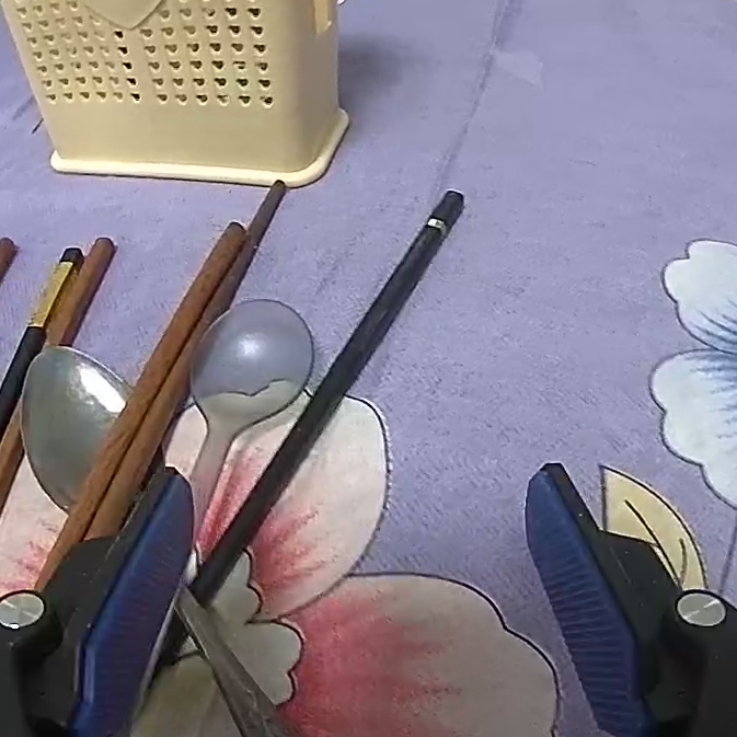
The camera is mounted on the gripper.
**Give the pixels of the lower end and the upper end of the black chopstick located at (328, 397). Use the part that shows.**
(196, 598) and (459, 193)

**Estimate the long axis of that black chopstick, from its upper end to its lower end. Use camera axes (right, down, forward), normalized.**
[-0.44, 0.71, -0.55]

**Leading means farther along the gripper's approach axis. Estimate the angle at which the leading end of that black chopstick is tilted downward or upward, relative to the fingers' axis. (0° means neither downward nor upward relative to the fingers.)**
32° upward

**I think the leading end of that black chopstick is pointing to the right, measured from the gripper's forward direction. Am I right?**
yes

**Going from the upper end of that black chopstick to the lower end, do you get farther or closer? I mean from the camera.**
closer

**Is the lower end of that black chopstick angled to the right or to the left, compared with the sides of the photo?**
to the left

